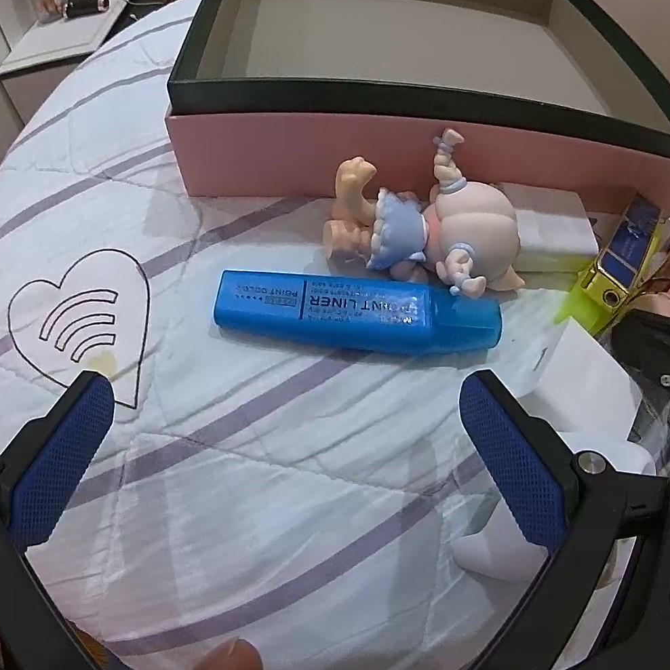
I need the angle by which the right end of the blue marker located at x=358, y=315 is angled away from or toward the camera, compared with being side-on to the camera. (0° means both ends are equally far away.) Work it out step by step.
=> Ends: right x=501, y=325; left x=215, y=300
Axis, left to right (right, down, forward): x=0.99, y=0.10, z=0.04
Result: Away by 6 deg
